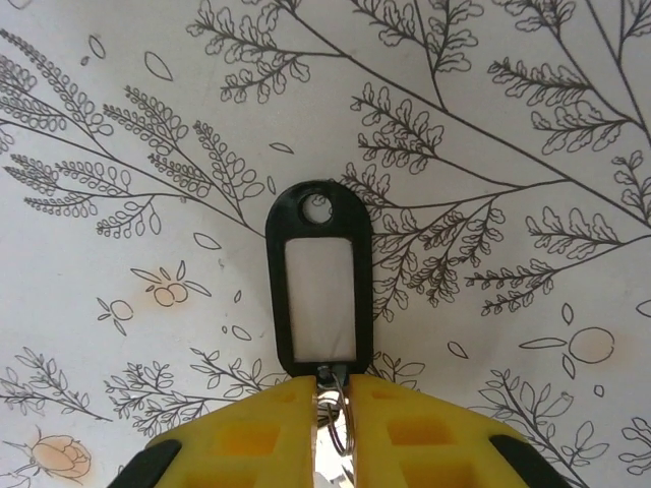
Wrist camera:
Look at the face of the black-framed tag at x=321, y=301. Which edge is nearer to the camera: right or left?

The right edge

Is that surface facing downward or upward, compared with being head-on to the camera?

Downward

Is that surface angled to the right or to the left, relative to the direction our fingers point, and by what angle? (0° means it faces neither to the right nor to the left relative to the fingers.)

To the left by 7°

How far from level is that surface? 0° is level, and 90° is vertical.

2°

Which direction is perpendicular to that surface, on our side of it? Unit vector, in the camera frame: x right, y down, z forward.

[-0.13, 0.27, -0.95]

